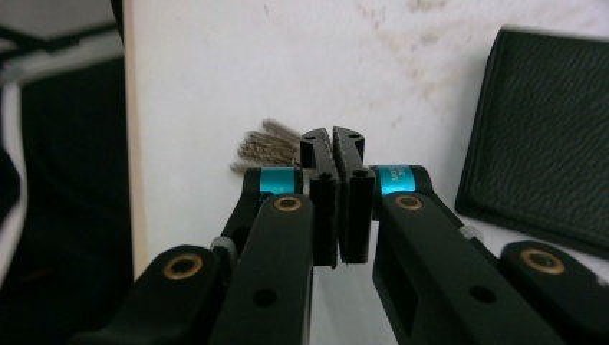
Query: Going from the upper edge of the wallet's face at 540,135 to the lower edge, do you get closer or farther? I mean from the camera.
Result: closer
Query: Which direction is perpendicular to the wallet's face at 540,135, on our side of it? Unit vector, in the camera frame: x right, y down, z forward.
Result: [-0.17, -0.45, -0.88]
